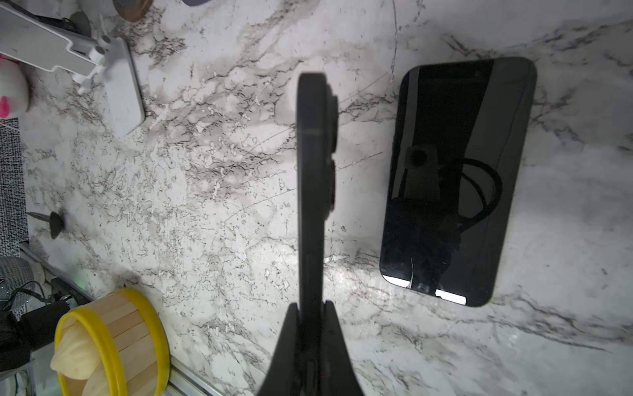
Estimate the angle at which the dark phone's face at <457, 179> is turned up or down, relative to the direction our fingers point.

20 degrees up

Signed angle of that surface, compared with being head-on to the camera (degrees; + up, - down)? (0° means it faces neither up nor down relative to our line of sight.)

-4

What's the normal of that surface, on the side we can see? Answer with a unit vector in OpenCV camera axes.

x=-0.41, y=0.14, z=-0.90

